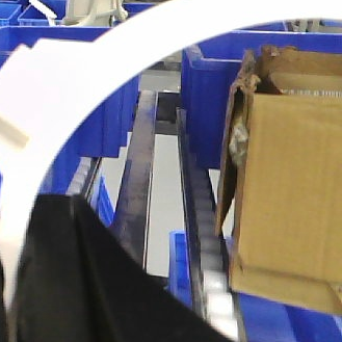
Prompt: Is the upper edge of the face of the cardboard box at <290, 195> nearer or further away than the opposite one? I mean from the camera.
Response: Nearer.

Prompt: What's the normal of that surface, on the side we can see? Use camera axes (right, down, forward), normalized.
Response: x=-0.10, y=0.32, z=-0.94

